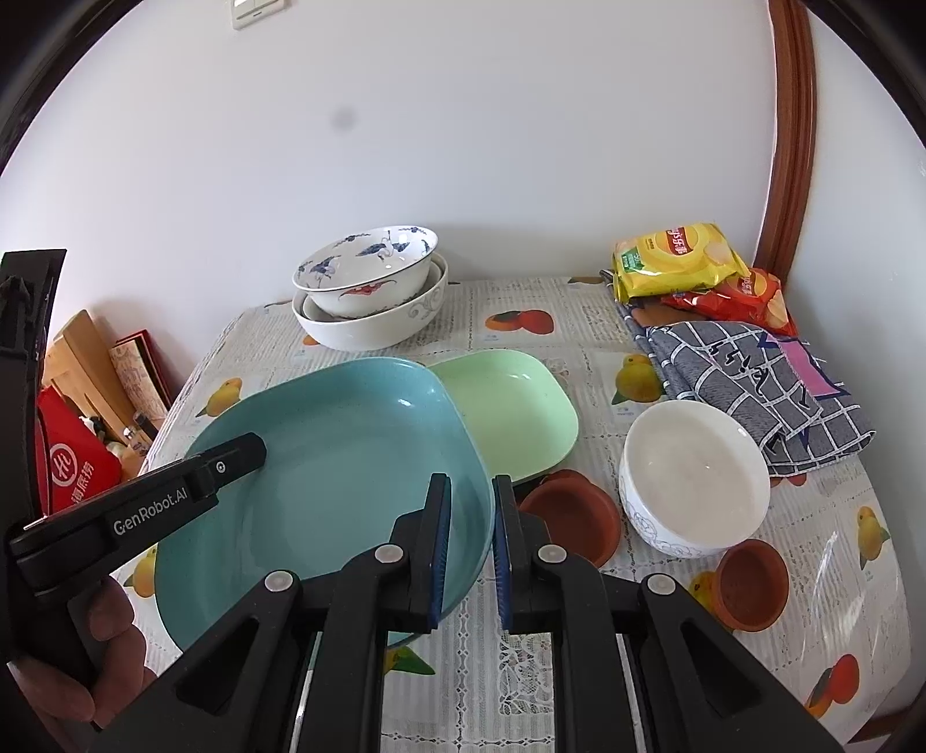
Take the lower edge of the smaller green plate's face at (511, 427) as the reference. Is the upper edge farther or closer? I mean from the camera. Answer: Farther
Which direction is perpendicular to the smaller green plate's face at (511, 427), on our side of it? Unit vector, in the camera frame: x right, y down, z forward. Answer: (-0.09, -0.72, -0.69)
